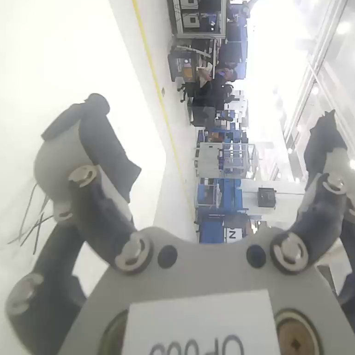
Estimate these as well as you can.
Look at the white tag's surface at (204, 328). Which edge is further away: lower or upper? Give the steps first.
Normal (right, down, forward): (-0.12, -0.61, -0.78)
Result: upper
